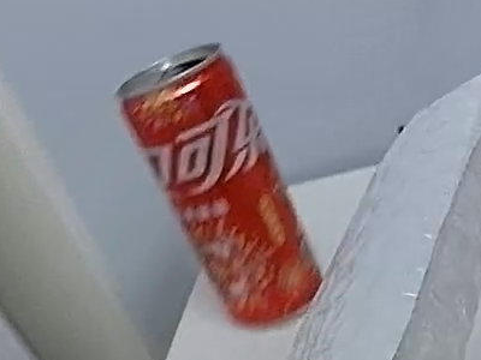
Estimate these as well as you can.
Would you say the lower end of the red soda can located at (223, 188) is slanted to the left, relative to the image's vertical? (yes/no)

No

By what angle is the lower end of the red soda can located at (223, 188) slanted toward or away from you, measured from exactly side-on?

Away by 20 degrees

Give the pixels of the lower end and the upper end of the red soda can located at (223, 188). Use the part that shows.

(283, 319) and (163, 59)

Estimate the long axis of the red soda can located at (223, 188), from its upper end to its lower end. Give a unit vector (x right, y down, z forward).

(0.38, 0.87, 0.33)

